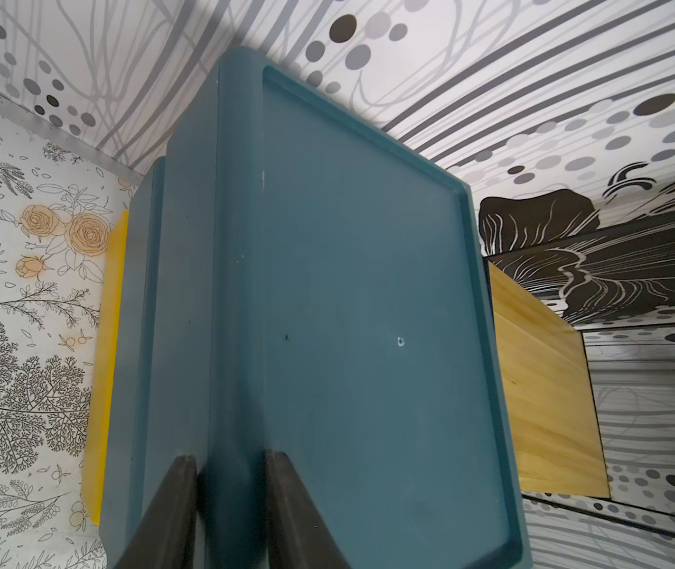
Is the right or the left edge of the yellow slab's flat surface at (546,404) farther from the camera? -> Right
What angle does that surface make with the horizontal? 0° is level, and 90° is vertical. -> 0°
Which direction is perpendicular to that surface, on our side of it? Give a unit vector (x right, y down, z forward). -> x=0.77, y=-0.21, z=-0.60
